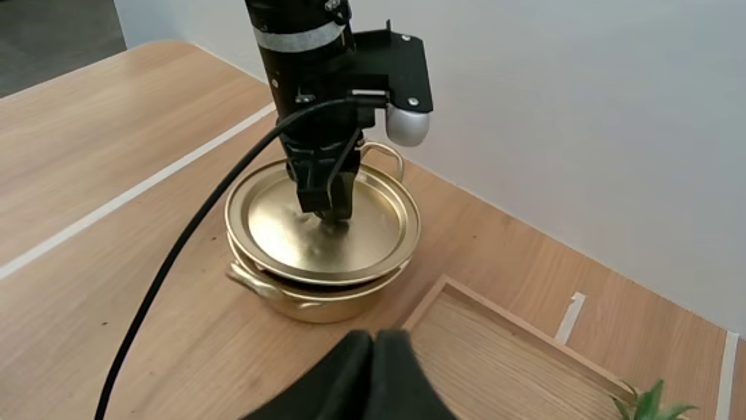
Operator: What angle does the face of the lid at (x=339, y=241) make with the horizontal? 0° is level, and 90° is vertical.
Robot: 3 deg
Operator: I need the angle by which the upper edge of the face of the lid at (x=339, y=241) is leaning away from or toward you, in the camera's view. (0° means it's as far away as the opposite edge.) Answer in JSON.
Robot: {"direction": "away", "degrees": 43}
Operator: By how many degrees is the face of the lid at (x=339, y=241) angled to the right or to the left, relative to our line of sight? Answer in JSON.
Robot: {"direction": "right", "degrees": 7}
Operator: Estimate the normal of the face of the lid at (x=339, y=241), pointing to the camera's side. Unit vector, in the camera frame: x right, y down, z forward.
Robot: [0.13, -0.72, -0.68]
